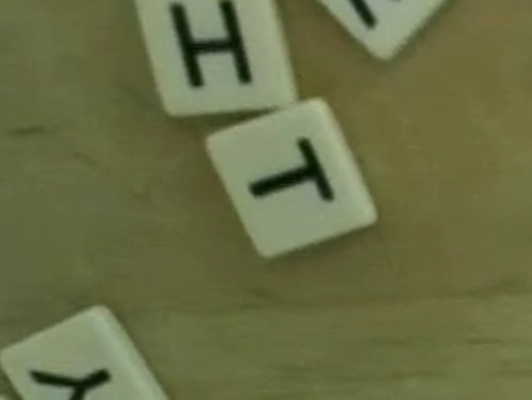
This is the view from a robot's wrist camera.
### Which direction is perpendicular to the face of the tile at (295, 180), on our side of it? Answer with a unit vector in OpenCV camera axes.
x=-0.36, y=0.13, z=-0.92

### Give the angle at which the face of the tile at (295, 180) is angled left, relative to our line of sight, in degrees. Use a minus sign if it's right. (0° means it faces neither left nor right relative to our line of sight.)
20

